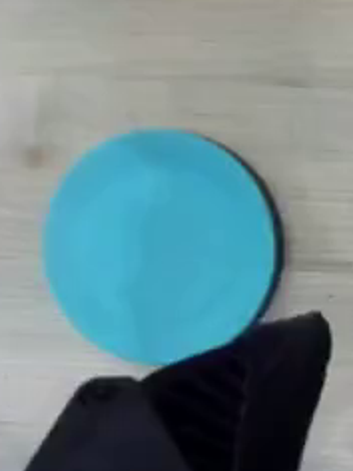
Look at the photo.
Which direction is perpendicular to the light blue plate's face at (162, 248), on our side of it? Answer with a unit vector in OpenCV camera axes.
[-0.43, -0.01, -0.90]
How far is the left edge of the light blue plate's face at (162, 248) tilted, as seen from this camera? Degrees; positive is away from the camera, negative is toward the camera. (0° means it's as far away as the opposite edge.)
26
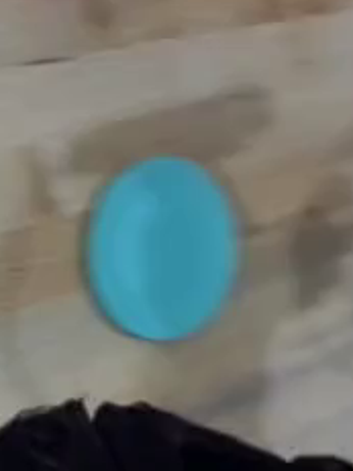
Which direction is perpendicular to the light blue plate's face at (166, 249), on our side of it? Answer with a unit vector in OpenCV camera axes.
[0.66, -0.09, -0.75]
